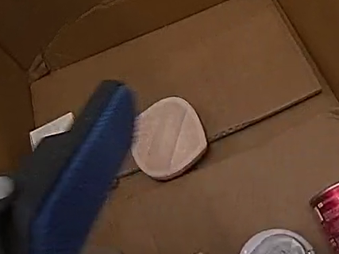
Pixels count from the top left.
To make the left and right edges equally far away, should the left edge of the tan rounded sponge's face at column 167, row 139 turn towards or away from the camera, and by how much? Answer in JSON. {"turn": "towards", "degrees": 19}
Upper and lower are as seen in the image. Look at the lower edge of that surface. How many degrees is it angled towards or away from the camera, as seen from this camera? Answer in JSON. {"direction": "towards", "degrees": 19}
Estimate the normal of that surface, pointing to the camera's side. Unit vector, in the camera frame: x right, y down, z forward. [-0.30, -0.34, -0.89]
